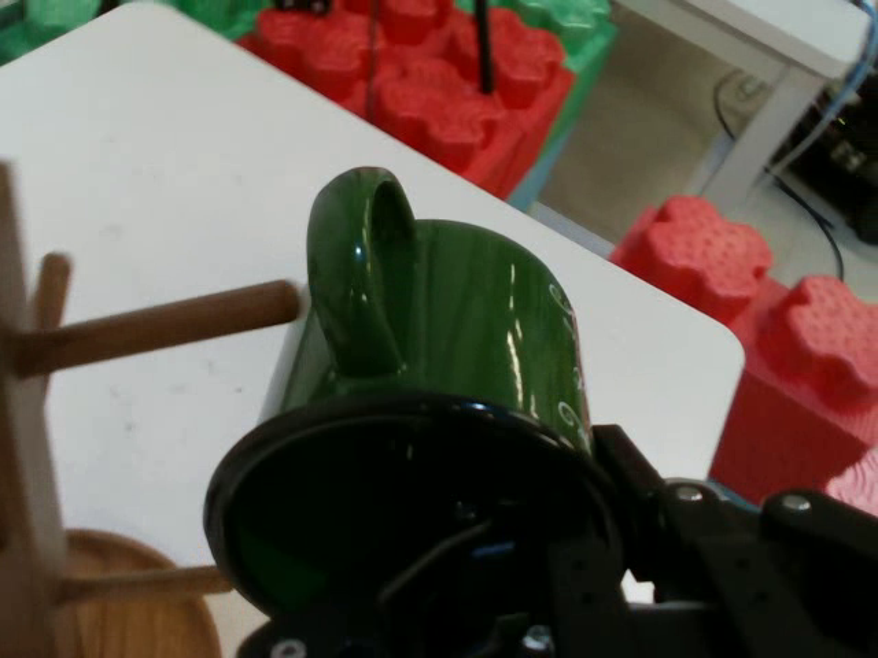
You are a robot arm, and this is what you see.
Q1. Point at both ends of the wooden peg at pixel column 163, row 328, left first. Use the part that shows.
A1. column 13, row 359 and column 298, row 300

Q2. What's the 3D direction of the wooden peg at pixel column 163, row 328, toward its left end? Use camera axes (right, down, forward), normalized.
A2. [-0.97, 0.20, 0.13]

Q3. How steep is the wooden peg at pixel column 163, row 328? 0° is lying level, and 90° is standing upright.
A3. 28 degrees

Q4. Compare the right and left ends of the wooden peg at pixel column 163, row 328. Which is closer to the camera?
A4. the right end

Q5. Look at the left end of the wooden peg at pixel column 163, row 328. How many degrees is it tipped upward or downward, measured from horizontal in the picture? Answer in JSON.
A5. {"direction": "down", "degrees": 12}

